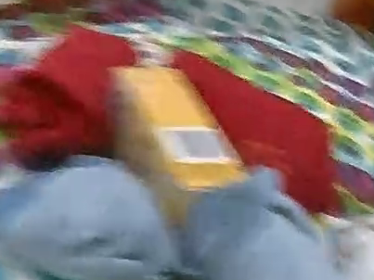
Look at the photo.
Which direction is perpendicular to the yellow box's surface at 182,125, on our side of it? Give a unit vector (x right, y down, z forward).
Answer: (0.28, -0.77, -0.58)
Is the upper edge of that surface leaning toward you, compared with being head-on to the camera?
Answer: No
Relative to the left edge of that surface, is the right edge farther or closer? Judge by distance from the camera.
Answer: Farther
